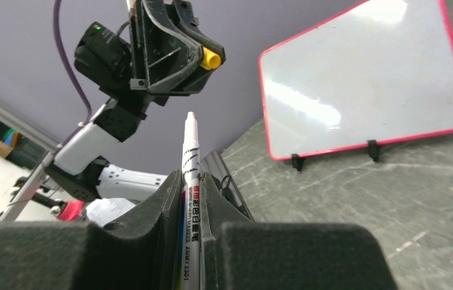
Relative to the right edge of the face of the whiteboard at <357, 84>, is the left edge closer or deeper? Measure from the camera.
Deeper
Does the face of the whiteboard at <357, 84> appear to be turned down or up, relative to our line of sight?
Up
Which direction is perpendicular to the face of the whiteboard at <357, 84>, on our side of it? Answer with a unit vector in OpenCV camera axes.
(-0.66, -0.09, -0.75)
